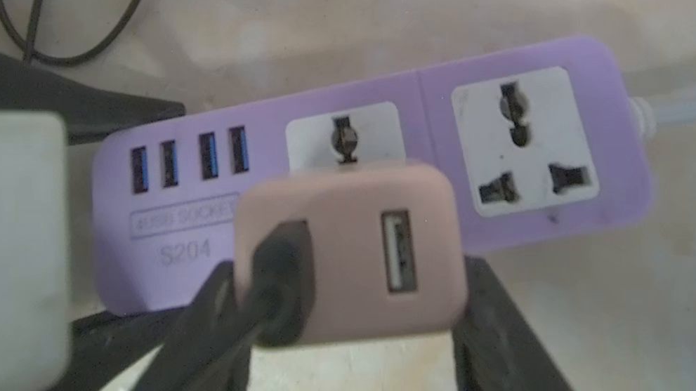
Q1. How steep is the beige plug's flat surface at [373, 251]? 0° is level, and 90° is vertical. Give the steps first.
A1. Normal (right, down, forward): (-0.05, 0.08, -1.00)
Up: (-0.10, 0.17, -0.98)
Result: 6°

